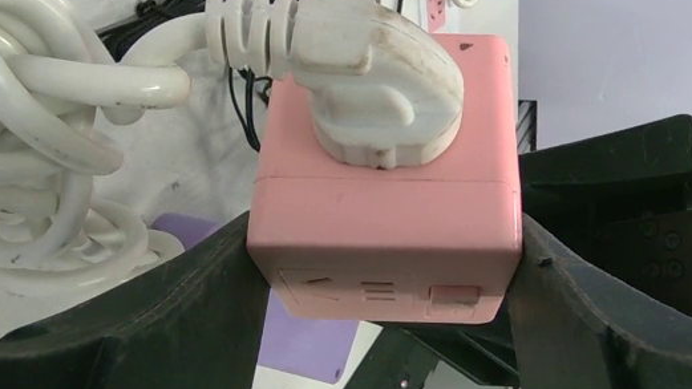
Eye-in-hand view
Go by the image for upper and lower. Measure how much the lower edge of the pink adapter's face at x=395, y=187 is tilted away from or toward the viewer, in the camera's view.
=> Toward by 19°
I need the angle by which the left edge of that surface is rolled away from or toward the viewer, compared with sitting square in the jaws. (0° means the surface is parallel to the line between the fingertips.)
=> Toward by 3°
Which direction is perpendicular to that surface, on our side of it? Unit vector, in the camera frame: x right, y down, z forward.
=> (-0.05, -0.32, -0.94)
